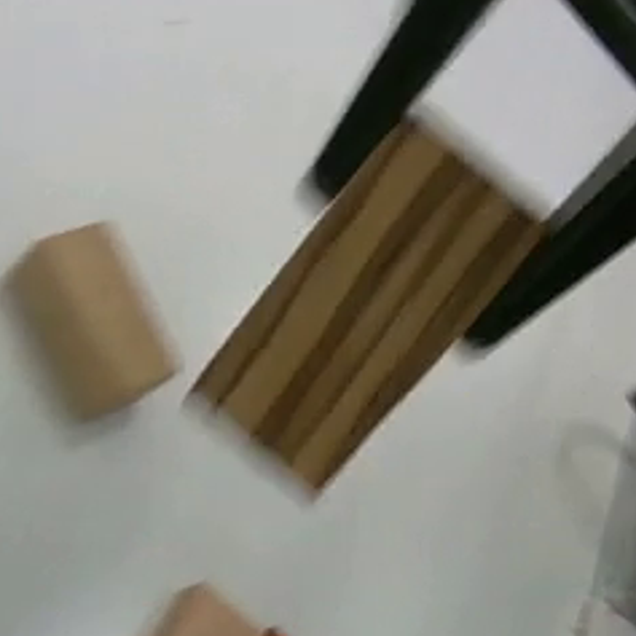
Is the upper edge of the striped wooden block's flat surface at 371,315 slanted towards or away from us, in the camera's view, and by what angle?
6 deg towards us.

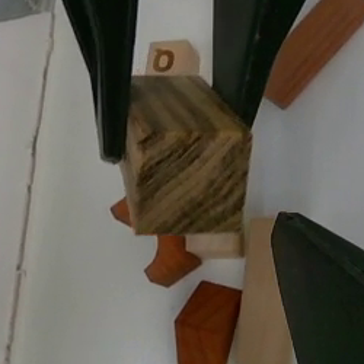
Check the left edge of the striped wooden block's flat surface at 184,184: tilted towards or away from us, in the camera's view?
Towards us.

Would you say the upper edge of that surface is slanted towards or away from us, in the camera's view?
Towards us.

